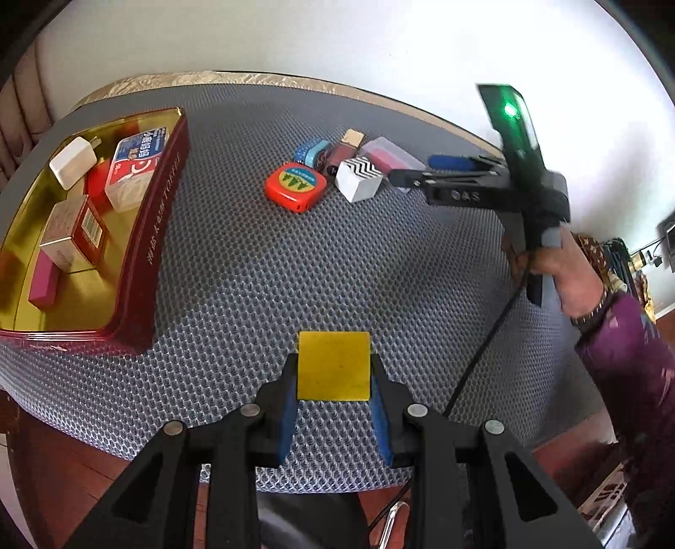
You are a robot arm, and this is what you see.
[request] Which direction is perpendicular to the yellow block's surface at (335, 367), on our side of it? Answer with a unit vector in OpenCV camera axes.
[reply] (-0.01, -0.43, -0.90)
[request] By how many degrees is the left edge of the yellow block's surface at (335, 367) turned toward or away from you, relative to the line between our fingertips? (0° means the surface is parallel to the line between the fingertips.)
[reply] away by 2°
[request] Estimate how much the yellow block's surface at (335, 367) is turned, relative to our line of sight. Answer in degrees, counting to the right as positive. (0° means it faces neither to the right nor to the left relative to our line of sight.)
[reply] -1
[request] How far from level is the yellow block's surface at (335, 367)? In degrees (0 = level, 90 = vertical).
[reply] 15°
